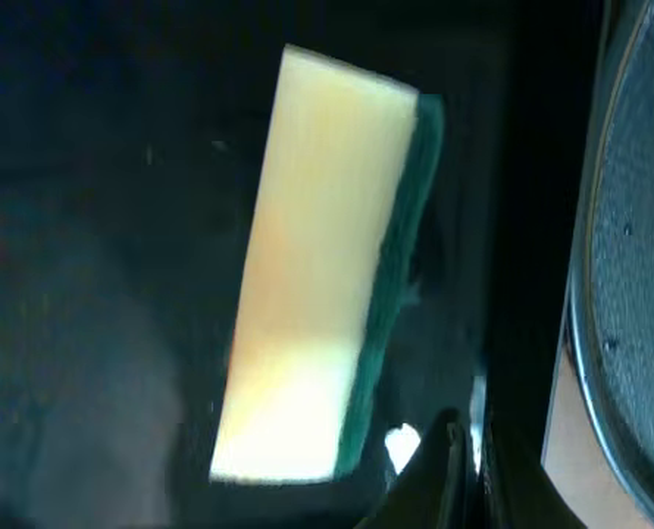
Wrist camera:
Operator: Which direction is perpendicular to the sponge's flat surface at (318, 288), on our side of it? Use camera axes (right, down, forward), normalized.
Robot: [0.00, 0.28, -0.96]
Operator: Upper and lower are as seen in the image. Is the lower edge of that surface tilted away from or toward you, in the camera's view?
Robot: Away.
